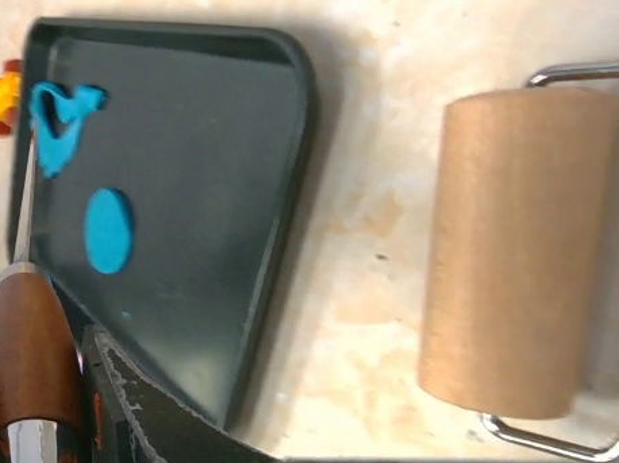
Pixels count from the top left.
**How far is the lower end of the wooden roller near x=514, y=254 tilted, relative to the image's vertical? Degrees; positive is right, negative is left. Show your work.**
Ends: lower x=506, y=416; upper x=522, y=89
Result: -3

